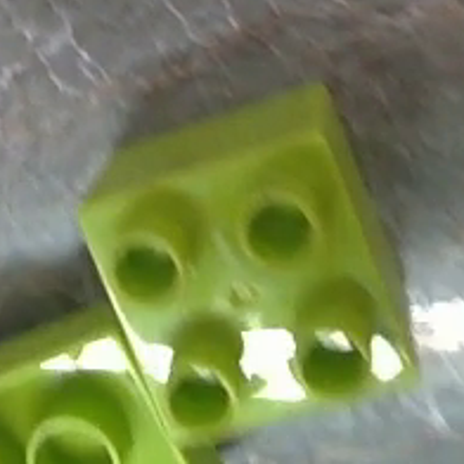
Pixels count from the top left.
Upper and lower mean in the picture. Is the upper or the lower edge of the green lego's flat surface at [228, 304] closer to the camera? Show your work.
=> Normal (right, down, forward): (-0.12, 0.38, -0.91)
Result: Upper.
